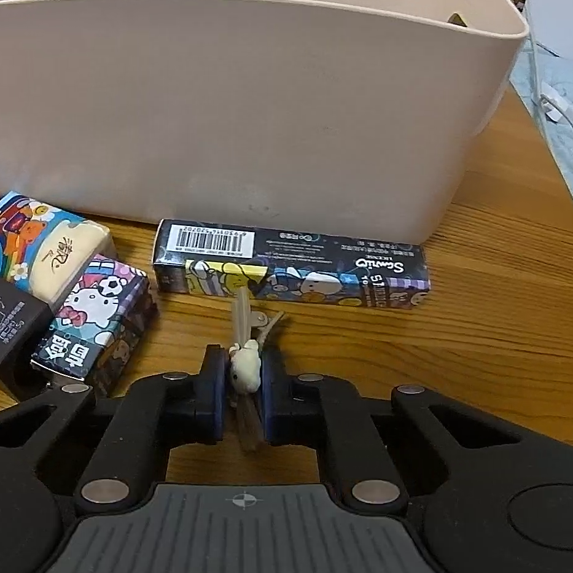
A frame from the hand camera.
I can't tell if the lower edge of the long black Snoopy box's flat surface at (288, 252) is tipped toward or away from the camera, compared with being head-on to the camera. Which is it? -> toward
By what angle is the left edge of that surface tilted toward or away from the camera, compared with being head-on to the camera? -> toward by 8°
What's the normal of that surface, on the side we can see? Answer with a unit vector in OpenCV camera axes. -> x=0.11, y=-0.53, z=-0.84
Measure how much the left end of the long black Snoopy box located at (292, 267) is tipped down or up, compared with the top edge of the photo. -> up by 6°
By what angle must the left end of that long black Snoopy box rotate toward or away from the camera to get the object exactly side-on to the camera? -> turn it away from the camera by 5°
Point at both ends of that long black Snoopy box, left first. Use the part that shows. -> (153, 253) and (431, 281)
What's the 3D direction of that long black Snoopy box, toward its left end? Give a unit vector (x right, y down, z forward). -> x=-0.99, y=-0.10, z=-0.07
